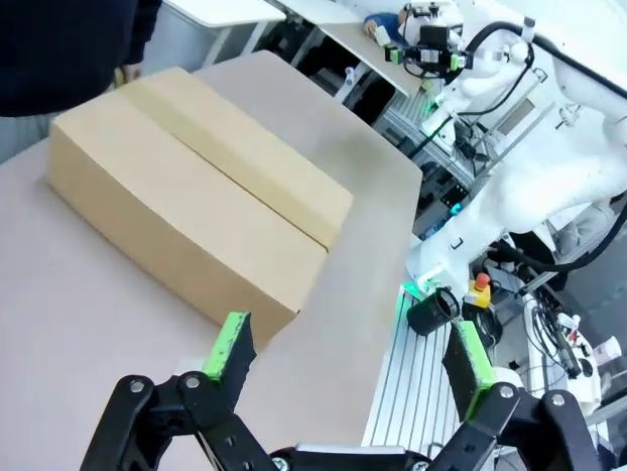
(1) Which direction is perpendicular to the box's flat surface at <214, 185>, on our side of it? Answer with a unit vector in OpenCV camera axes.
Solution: (0.50, -0.59, -0.64)
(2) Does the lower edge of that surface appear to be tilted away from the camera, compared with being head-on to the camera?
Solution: no
